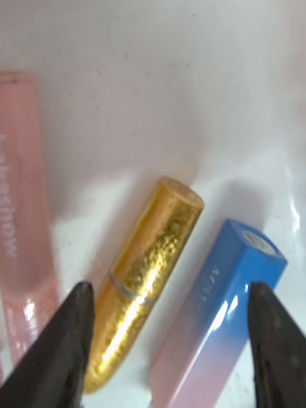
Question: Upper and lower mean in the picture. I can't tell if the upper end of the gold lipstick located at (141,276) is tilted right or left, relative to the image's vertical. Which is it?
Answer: Right

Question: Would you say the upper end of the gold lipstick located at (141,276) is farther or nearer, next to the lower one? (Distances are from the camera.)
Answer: Nearer

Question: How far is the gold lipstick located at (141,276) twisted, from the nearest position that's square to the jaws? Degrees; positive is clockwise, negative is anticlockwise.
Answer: 28

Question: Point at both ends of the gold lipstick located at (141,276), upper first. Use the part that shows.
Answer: (184,184) and (86,393)

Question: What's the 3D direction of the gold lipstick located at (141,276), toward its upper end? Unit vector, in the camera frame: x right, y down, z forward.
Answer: x=0.43, y=-0.85, z=-0.29

